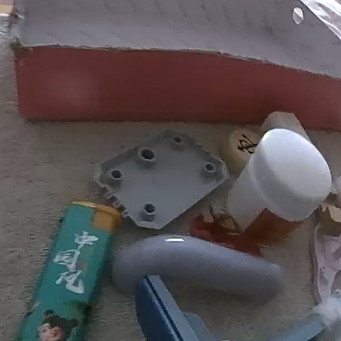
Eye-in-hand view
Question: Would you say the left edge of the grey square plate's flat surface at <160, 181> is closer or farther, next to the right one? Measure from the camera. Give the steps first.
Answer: Normal (right, down, forward): x=0.24, y=-0.68, z=-0.69
Result: Closer

